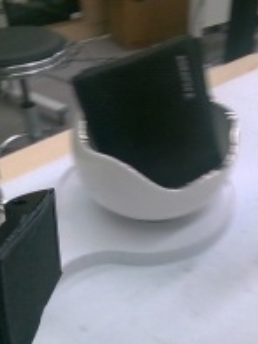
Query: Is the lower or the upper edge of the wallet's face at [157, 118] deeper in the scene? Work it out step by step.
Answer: Normal (right, down, forward): x=0.21, y=0.31, z=-0.93
Result: lower
